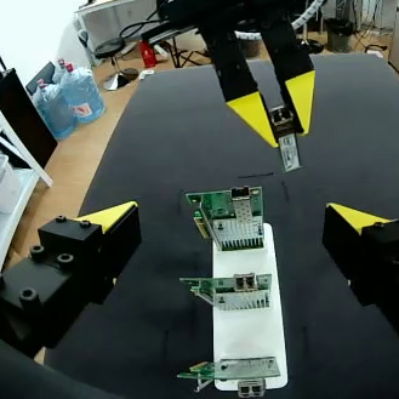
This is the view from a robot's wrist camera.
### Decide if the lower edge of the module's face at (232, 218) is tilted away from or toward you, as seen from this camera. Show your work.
Normal (right, down, forward): x=-0.09, y=0.78, z=-0.62
Result: away from me

